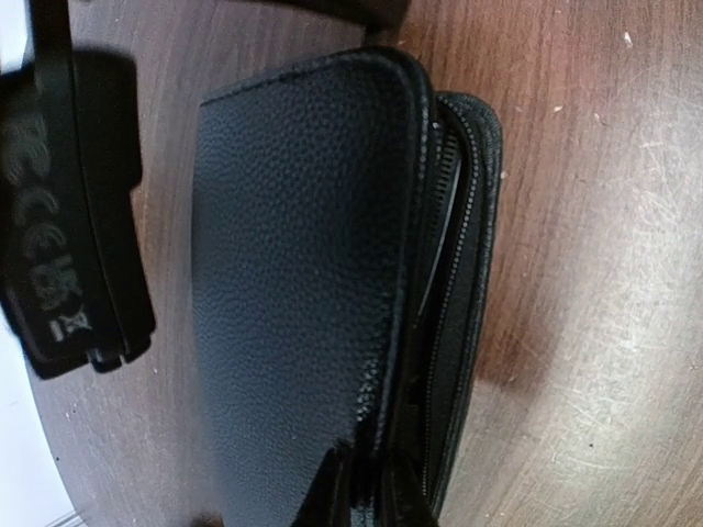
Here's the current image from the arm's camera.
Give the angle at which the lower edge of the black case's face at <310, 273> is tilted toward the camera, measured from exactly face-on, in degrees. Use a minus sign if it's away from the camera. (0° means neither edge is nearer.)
-8
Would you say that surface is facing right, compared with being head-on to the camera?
no
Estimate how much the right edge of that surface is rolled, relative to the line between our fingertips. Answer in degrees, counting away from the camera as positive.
-42
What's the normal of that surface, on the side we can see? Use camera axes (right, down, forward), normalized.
[-0.69, 0.07, -0.72]
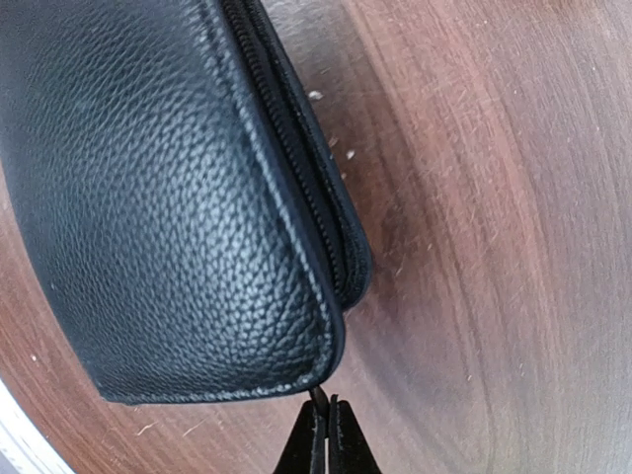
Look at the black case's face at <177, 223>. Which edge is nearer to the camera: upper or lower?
the upper edge
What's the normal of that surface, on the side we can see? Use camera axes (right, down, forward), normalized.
[-0.18, 0.21, -0.96]
